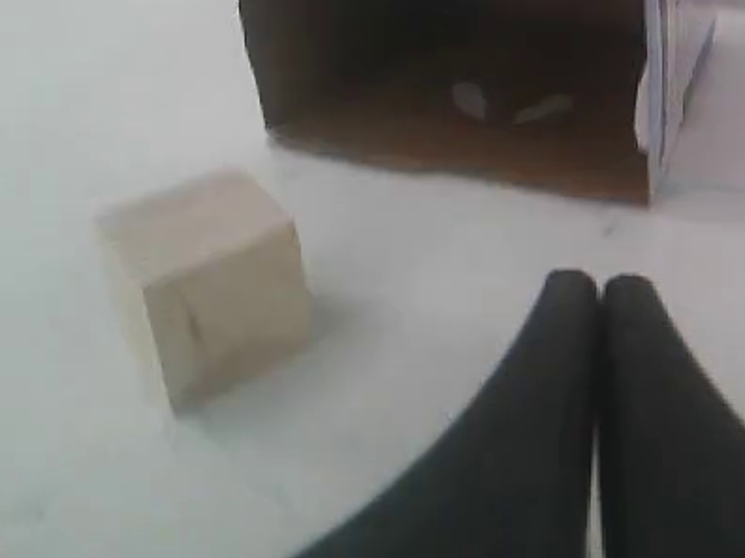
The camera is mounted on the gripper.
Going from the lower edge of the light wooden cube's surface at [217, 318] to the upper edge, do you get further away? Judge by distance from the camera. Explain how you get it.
Normal (right, down, forward): x=0.49, y=0.46, z=-0.74
Result: No

